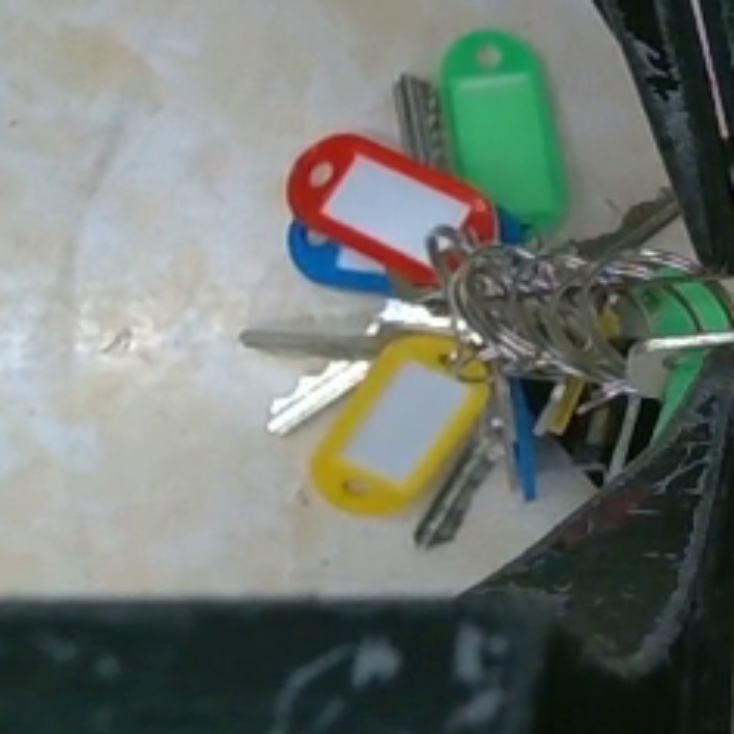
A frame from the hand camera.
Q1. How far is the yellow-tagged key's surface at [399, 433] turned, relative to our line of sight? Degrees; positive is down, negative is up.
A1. 3

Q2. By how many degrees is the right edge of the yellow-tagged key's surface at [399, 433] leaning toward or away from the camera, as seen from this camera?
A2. 1° away from the camera.

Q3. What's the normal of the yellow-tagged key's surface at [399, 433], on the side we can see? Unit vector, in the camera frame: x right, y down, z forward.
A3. (0.00, 0.00, -1.00)

